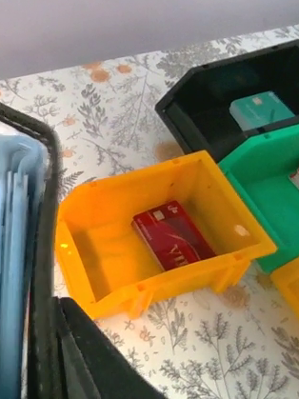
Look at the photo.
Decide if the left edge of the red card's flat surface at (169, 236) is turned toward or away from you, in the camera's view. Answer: toward me
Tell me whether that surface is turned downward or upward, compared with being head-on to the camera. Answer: upward
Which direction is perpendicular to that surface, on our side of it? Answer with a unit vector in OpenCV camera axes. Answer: (0.12, -0.55, -0.83)
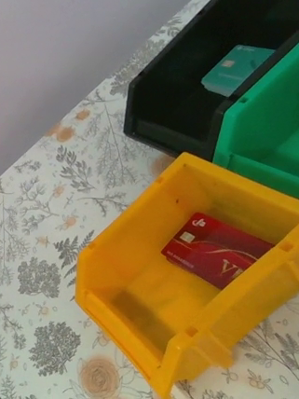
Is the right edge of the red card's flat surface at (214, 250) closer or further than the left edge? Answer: closer
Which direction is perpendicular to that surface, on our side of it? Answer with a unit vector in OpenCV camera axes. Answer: (-0.34, -0.49, -0.80)
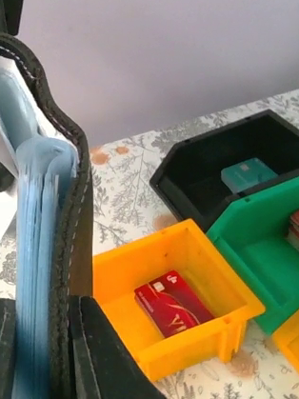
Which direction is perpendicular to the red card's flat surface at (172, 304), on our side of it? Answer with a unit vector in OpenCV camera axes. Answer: (-0.07, -0.67, -0.74)
